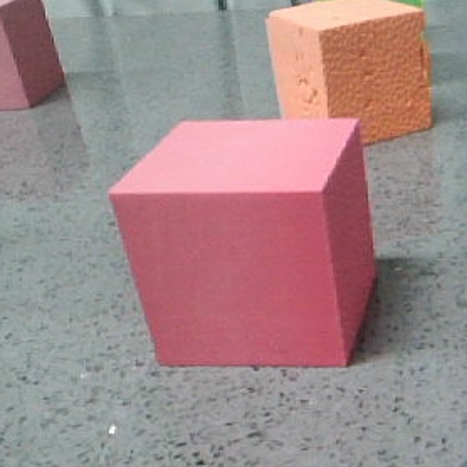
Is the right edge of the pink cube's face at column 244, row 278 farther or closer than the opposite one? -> closer
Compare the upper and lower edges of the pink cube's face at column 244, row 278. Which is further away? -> lower
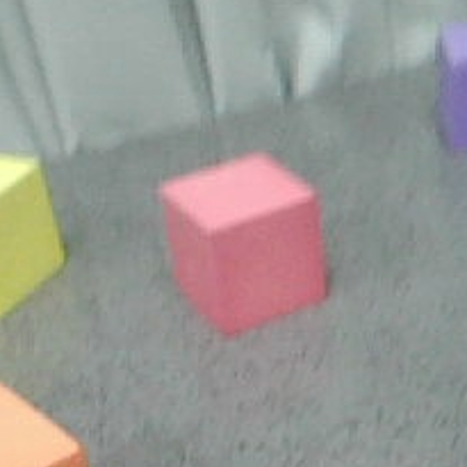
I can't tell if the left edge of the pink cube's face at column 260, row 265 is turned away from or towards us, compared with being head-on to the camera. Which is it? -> towards
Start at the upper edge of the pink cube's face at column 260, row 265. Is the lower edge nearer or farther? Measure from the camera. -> farther
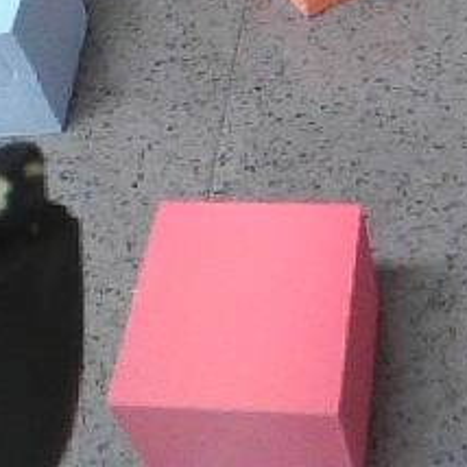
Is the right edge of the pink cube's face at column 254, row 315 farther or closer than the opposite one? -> closer
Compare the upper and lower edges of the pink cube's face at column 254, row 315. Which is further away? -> upper
